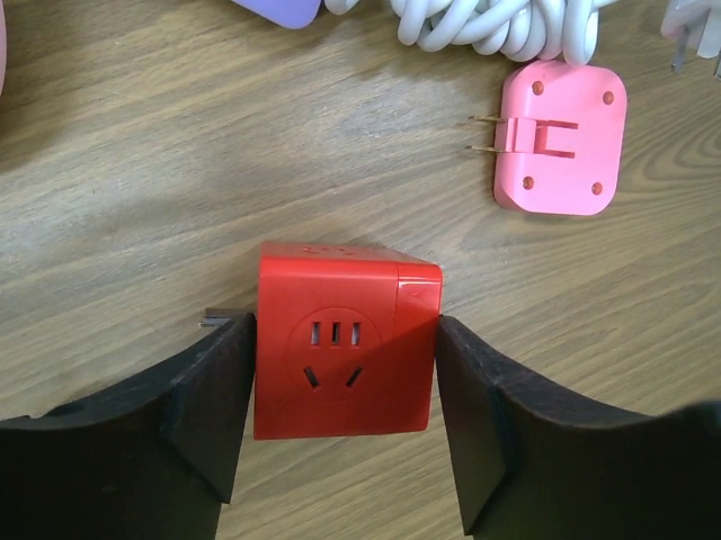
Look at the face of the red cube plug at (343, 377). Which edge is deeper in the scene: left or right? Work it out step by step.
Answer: Normal (right, down, forward): x=0.20, y=0.17, z=-0.96
Result: the right edge
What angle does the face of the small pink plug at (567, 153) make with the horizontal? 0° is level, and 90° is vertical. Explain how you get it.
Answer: Normal (right, down, forward): x=0.19, y=0.15, z=-0.97
Up: x=0.22, y=0.14, z=-0.96
Result: 2 deg
